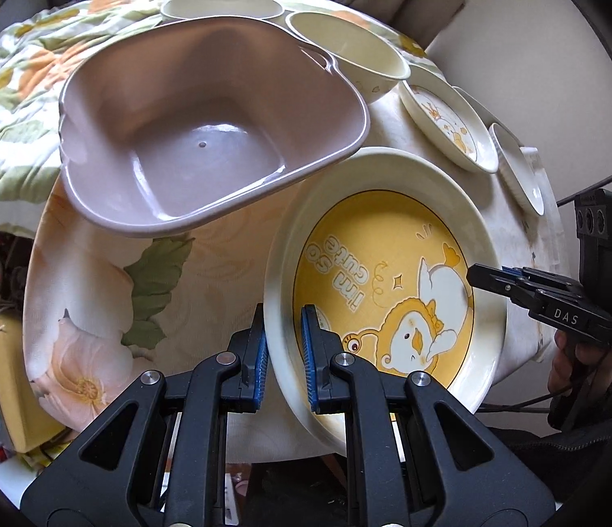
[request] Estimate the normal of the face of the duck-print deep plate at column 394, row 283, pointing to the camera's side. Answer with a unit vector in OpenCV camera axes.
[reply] [0.33, -0.20, -0.92]
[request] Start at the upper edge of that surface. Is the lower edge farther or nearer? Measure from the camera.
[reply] nearer
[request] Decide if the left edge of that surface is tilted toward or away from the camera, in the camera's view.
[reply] toward
